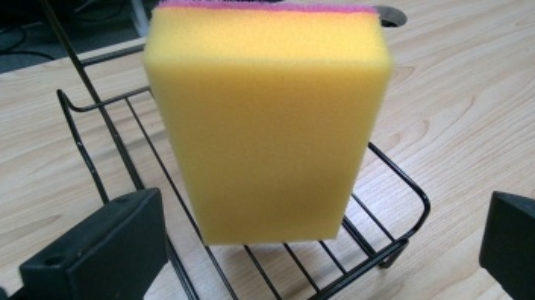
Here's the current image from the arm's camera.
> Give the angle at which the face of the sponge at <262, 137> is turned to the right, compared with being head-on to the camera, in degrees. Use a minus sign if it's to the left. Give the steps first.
Normal (right, down, forward): [0.00, 0.73, -0.68]
Result: -1
